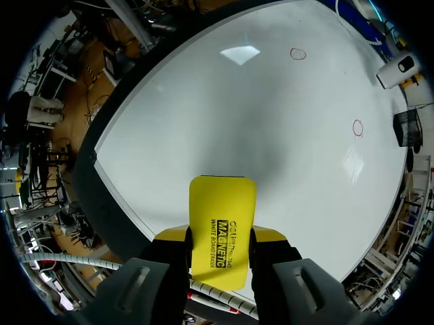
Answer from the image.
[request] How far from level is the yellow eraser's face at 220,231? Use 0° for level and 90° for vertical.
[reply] 6°.
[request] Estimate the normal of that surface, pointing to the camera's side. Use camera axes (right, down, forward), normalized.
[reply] x=-0.03, y=-0.09, z=-1.00
